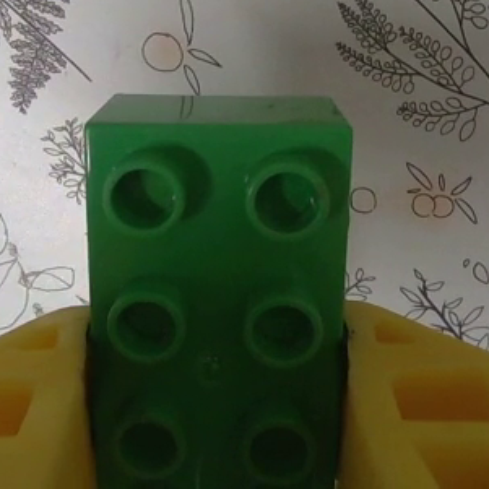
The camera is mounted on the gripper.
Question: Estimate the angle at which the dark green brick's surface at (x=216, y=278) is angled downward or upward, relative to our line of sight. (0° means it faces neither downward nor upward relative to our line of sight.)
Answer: down by 22°

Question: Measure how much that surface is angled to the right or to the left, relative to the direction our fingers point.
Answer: left by 2°

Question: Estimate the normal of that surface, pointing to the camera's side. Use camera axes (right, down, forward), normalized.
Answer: [0.03, 0.33, -0.94]

